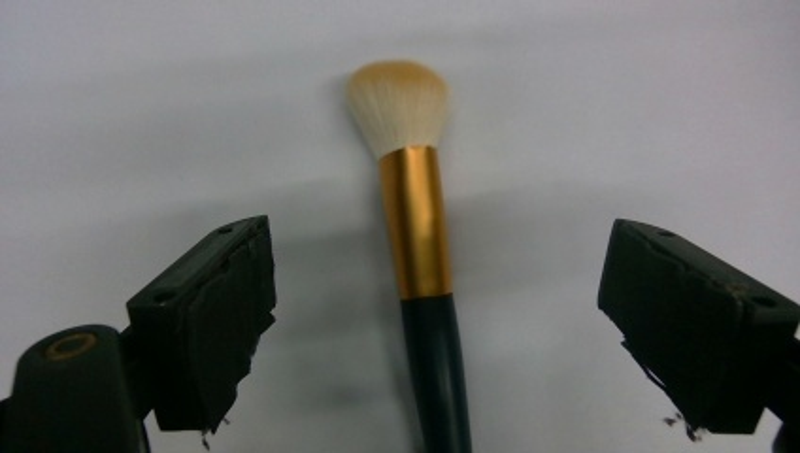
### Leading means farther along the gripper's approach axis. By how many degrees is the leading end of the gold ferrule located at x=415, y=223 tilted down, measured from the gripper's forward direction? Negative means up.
-69

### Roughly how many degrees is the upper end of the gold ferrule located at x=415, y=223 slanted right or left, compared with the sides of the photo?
10° left

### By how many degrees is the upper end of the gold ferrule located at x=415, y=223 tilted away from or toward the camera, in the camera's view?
3° away

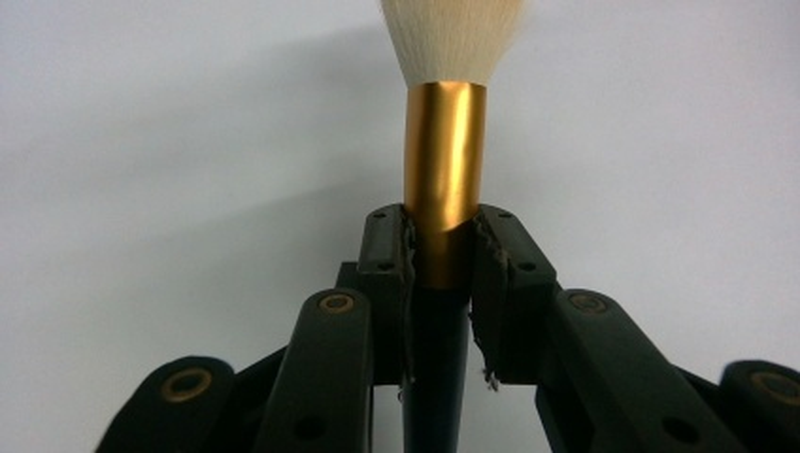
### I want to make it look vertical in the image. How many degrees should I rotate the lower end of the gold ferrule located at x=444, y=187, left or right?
Turn it 1° right

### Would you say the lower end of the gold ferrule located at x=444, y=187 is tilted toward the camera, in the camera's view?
No

